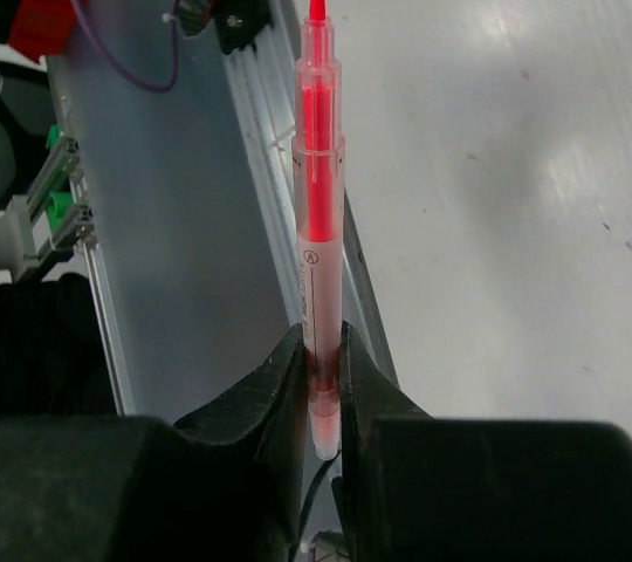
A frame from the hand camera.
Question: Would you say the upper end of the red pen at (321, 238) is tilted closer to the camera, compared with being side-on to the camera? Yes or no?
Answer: yes

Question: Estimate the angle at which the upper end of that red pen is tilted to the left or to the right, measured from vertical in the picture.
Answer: left by 1°

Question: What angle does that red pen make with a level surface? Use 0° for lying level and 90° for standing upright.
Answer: 25°

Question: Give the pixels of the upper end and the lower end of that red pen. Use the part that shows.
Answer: (315, 0) and (326, 458)

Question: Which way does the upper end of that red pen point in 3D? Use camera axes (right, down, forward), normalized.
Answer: x=-0.03, y=-0.74, z=-0.68

